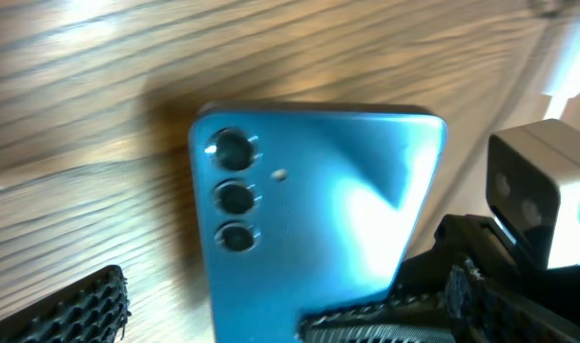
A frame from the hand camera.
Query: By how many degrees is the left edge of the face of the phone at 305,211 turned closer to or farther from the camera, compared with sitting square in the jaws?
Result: 3° closer to the camera.
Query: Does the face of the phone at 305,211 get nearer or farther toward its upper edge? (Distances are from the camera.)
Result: Nearer.
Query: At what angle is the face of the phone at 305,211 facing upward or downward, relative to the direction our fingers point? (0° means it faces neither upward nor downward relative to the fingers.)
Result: 4° downward.
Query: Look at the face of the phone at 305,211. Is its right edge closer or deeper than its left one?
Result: Deeper.
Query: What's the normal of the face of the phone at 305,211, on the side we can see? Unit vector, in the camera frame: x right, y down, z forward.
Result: x=0.09, y=0.50, z=-0.86
